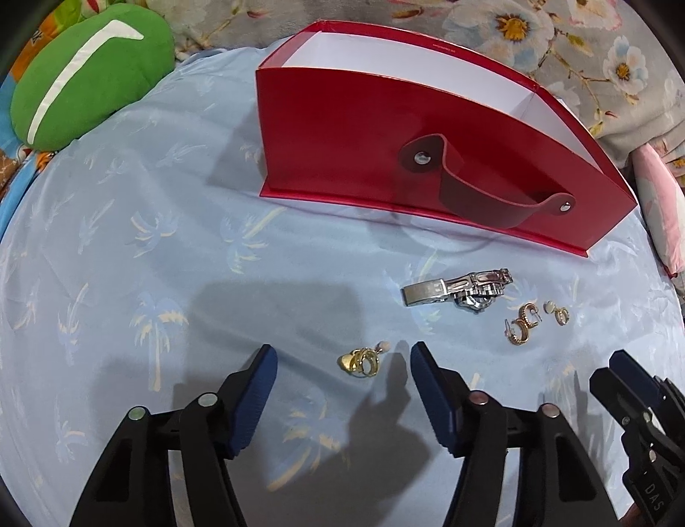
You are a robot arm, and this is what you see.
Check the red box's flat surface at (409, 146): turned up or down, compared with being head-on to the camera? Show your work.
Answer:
Normal (right, down, forward): x=-0.07, y=0.86, z=-0.51
Result: Down
